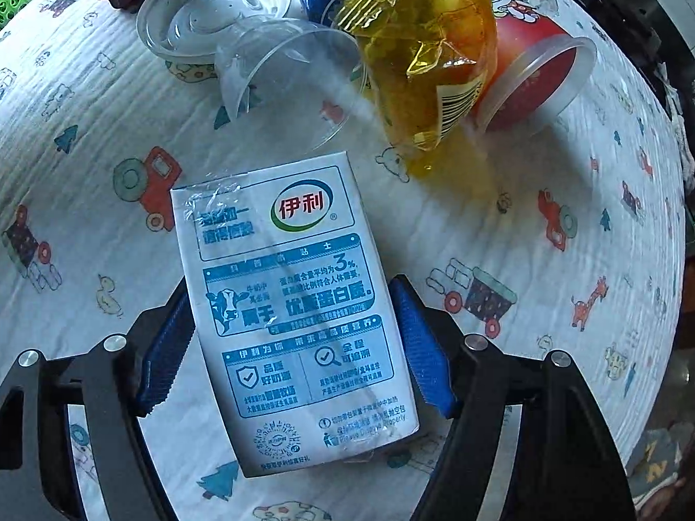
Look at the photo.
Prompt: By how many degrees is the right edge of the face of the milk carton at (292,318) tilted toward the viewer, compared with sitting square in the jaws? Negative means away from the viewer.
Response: -3

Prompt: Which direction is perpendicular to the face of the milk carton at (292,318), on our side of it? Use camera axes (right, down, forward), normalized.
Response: (0.23, -0.18, -0.96)

